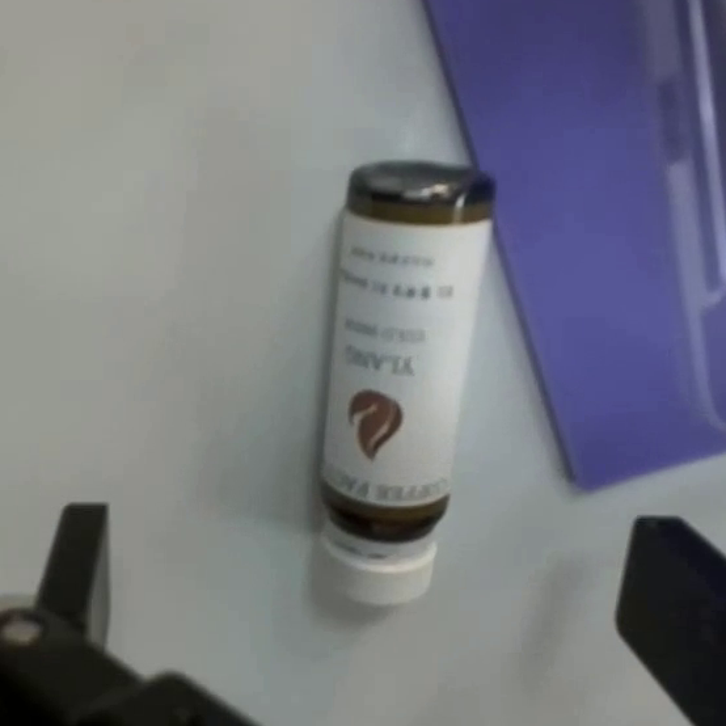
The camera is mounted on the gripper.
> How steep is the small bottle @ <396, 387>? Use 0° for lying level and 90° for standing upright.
0°
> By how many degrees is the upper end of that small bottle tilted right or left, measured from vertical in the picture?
5° right
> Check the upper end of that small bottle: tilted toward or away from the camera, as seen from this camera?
Toward the camera
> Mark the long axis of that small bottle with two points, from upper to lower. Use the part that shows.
<417, 162> and <376, 604>
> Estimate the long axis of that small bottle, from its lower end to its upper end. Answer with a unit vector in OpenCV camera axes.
[0.06, -0.93, -0.36]
